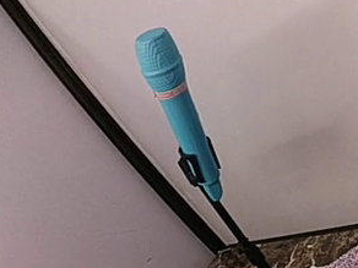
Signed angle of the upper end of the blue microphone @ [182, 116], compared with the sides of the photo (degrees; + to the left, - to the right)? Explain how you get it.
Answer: Ends: upper [149, 30]; lower [217, 201]
Result: 22
